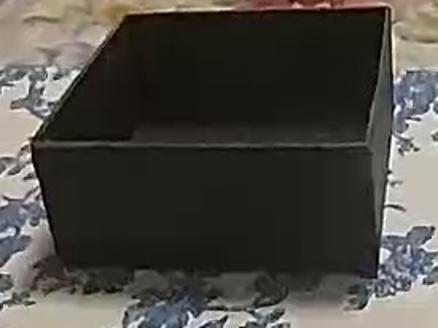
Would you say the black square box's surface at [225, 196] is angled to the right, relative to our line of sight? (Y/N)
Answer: N
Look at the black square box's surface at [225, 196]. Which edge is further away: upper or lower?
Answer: lower
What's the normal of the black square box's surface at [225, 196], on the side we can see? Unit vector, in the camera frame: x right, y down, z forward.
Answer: (-0.20, 0.53, -0.83)
